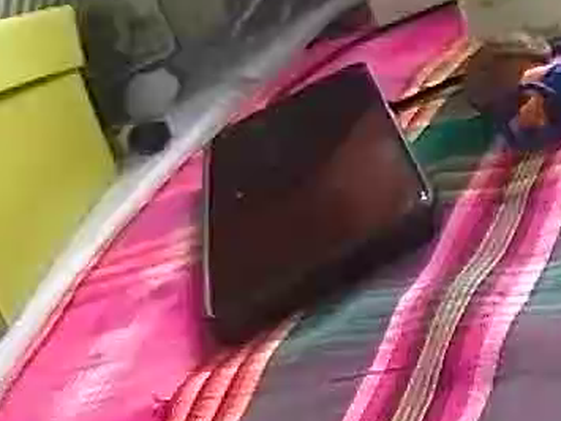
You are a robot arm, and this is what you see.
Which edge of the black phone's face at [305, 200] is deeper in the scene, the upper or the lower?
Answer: upper
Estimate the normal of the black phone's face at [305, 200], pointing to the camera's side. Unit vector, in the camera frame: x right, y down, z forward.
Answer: x=-0.43, y=-0.82, z=-0.39
